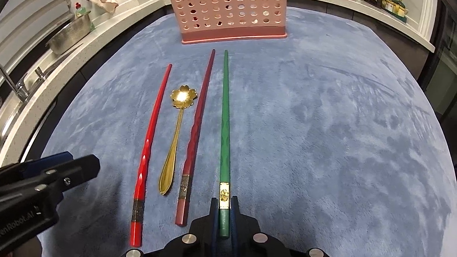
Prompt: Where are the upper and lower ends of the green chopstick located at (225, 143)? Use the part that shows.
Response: (226, 50) and (224, 237)

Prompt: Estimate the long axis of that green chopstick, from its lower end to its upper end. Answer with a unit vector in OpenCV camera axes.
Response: [0.00, -0.78, 0.63]

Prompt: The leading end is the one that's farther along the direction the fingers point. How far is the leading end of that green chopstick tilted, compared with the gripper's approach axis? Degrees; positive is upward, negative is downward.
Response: 46

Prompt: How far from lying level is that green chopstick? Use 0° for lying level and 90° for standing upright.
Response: 1°

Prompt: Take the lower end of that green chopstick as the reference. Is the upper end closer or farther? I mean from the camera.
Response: Farther

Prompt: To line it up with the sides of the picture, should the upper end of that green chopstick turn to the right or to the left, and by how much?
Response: 0°

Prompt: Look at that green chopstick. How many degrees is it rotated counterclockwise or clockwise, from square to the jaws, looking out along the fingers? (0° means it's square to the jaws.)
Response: Clockwise by 1°

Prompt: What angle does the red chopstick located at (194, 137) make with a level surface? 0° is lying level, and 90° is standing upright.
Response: 1°

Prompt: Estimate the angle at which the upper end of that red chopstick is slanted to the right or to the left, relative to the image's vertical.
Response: To the right by 11°

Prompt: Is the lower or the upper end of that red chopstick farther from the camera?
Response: The upper end

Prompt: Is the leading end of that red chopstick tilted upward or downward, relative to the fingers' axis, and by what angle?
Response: Upward by 46°

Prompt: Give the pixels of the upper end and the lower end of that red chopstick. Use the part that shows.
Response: (214, 49) and (180, 226)

